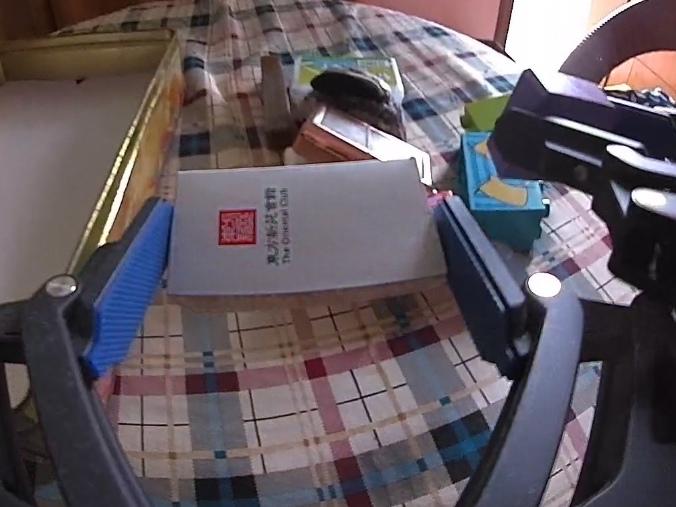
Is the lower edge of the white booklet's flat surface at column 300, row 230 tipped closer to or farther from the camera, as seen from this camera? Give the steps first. Normal (right, down, forward): (0.04, -0.31, -0.95)
Result: closer
